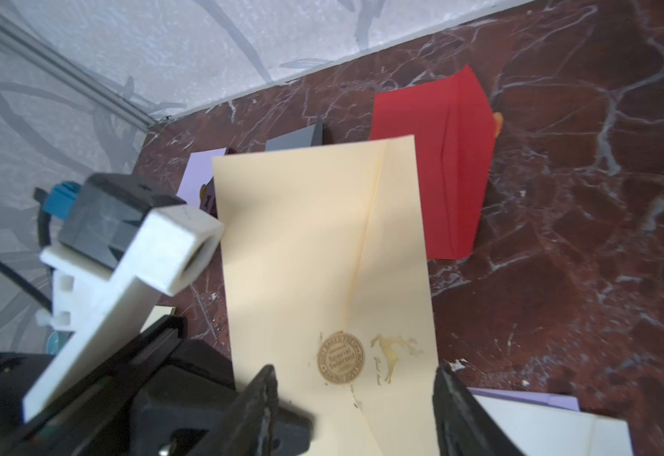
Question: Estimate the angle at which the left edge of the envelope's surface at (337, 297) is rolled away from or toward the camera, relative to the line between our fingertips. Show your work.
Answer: Normal (right, down, forward): x=0.04, y=-0.04, z=-1.00
Line between the fingertips: x=1.00, y=0.01, z=-0.09
Result: 7° toward

